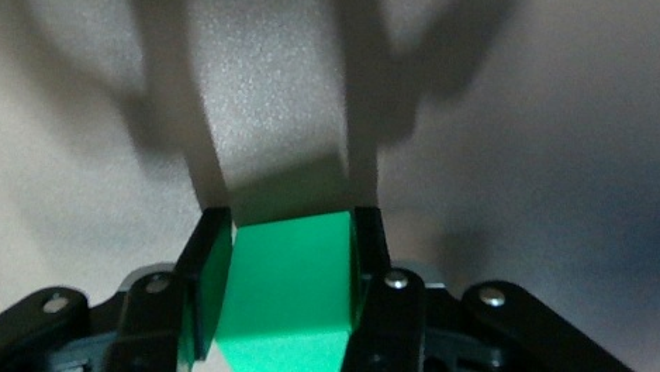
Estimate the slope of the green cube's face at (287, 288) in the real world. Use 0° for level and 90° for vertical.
77°

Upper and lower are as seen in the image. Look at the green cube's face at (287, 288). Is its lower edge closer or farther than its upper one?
closer

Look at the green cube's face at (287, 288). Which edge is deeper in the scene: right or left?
left

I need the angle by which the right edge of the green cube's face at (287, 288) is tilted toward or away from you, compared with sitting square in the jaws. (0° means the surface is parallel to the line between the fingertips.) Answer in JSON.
{"direction": "toward", "degrees": 8}

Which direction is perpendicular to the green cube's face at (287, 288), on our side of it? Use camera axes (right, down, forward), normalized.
(-0.15, -0.80, -0.58)

